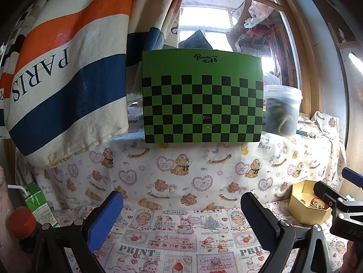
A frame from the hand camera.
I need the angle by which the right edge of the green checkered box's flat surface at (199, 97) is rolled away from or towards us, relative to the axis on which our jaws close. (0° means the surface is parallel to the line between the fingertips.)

towards by 1°

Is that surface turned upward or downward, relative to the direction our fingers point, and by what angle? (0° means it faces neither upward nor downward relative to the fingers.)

down by 5°

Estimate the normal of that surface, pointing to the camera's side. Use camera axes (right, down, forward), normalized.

[0.00, 0.25, -0.97]

